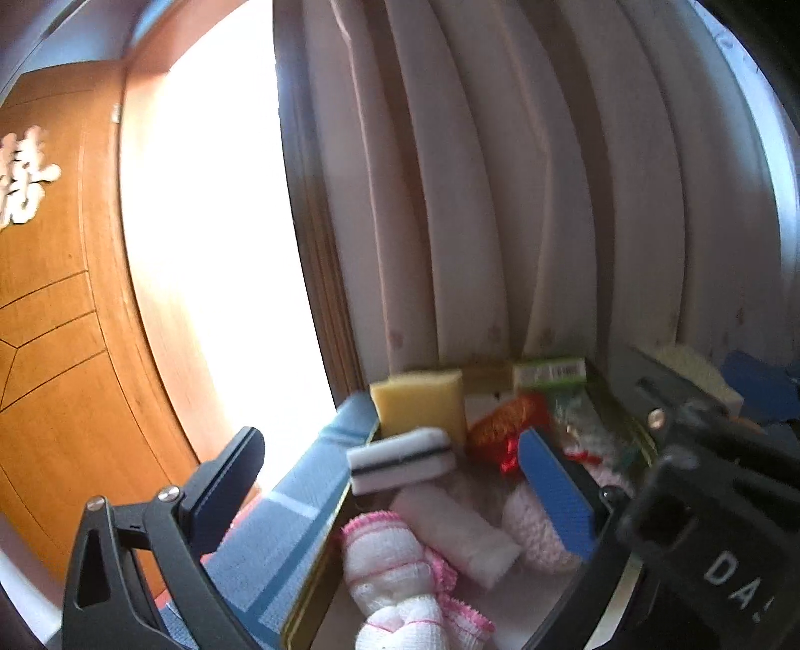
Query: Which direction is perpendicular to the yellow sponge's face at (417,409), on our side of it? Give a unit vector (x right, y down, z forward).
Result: (-0.20, 0.03, -0.98)
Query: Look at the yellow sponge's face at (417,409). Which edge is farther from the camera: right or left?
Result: Left
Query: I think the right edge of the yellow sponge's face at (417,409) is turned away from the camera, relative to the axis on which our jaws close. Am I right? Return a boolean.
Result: False
